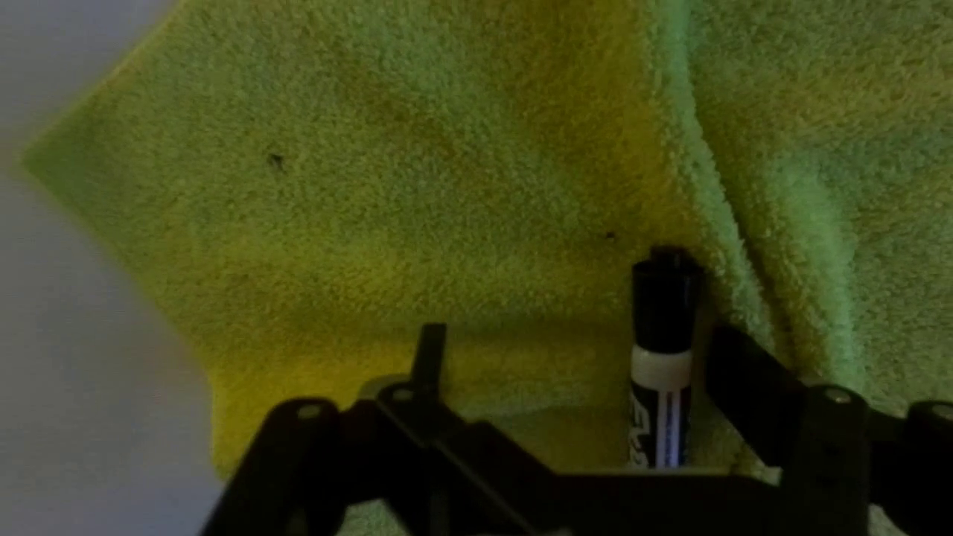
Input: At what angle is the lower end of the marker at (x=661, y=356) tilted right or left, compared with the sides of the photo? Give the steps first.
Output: Ends: lower (x=654, y=470); upper (x=668, y=247)
Result: Left by 4 deg.
